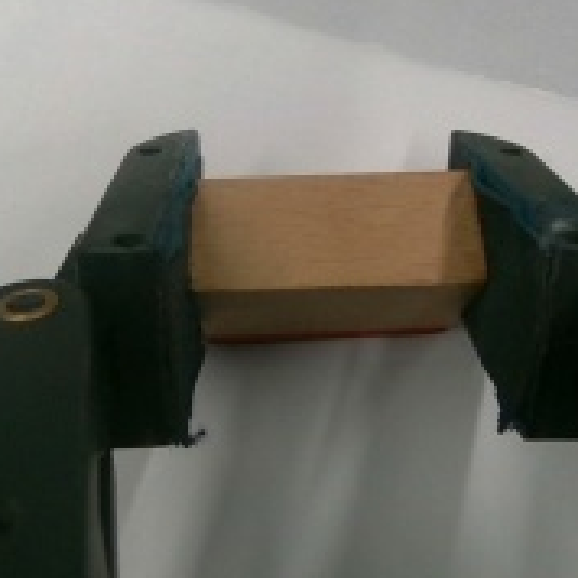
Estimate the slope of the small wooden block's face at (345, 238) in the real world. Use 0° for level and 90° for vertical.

6 deg

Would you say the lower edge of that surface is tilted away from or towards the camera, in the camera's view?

towards the camera

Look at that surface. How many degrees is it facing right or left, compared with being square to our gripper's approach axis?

right by 5 deg

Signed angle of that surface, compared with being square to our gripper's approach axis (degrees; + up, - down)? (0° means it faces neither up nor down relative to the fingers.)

44

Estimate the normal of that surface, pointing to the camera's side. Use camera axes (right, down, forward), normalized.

x=0.07, y=-0.38, z=-0.92

